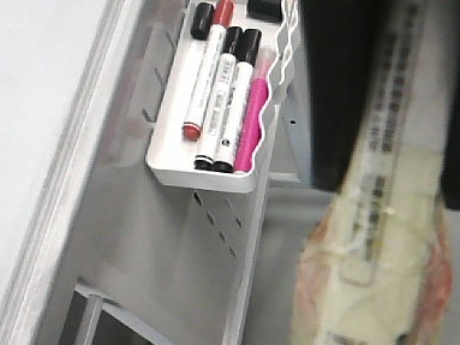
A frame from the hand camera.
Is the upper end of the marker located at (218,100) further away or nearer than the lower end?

further away

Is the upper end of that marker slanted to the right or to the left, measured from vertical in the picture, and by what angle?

right by 13°

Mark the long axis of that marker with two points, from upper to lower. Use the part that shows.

(235,26) and (202,170)

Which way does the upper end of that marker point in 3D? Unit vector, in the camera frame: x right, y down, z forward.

x=0.19, y=-0.85, z=0.49

